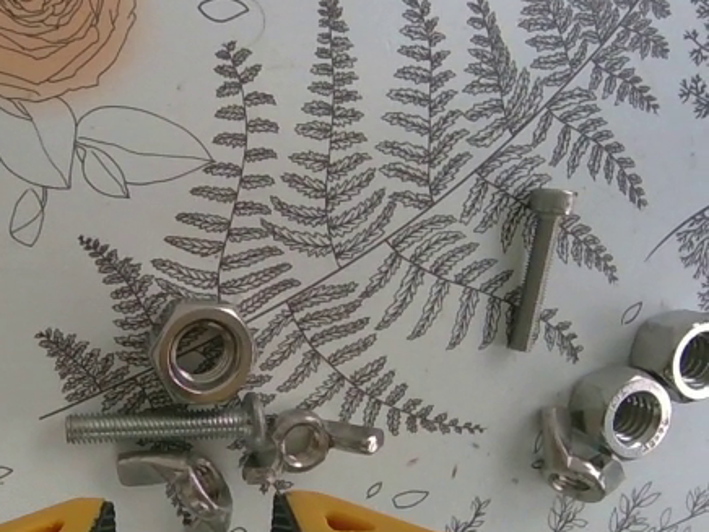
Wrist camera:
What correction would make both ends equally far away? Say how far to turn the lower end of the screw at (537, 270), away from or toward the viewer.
turn it toward the viewer by 3 degrees

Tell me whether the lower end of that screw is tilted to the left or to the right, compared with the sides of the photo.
to the left

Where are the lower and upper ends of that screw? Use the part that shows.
(519, 350) and (556, 189)

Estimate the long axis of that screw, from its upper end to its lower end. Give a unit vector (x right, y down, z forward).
(-0.17, 0.98, 0.09)

